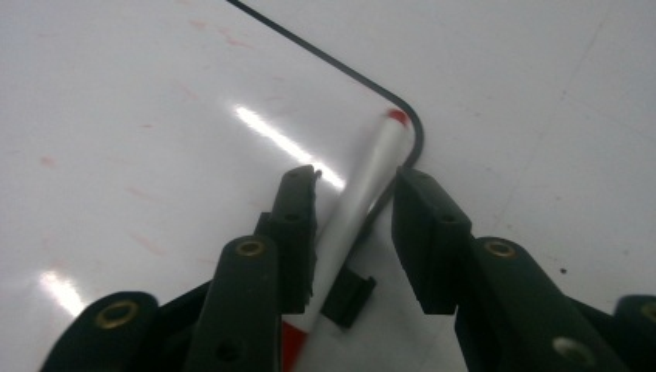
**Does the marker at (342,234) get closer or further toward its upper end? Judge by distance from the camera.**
Further.

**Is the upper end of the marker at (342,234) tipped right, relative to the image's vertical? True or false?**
True.

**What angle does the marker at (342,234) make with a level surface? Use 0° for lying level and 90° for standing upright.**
1°.

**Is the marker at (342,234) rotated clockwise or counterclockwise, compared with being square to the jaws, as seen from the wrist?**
Clockwise.

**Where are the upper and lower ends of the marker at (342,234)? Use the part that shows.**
(400,111) and (279,368)

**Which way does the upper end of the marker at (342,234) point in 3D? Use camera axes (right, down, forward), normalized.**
x=0.43, y=-0.82, z=0.38

